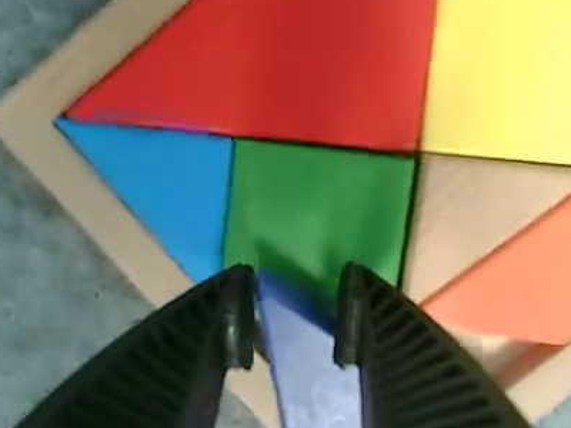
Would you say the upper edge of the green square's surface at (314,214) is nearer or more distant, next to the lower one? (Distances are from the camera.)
Nearer
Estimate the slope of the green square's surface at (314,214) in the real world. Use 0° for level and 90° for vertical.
2°
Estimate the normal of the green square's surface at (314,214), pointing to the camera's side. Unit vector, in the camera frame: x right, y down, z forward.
[-0.03, 0.27, -0.96]
